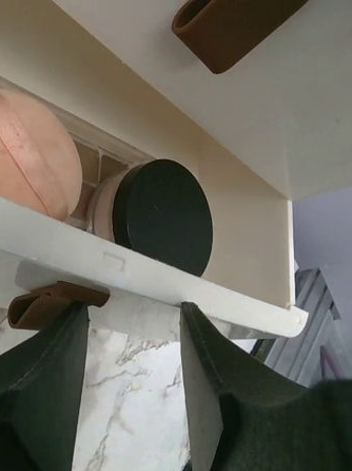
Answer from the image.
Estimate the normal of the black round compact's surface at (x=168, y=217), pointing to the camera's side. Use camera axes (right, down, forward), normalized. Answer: (0.72, -0.14, -0.68)
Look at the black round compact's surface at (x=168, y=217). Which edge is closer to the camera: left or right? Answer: Left.
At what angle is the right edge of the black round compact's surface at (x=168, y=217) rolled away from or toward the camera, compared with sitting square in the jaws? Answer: Away by 43 degrees.
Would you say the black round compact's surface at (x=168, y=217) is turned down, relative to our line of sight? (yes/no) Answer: No.
